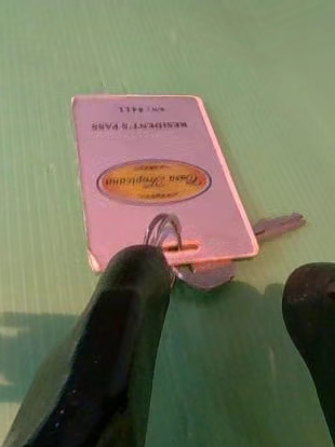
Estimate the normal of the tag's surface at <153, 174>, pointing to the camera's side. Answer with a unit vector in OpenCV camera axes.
[0.11, -0.63, -0.77]

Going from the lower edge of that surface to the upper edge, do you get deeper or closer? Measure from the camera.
Deeper

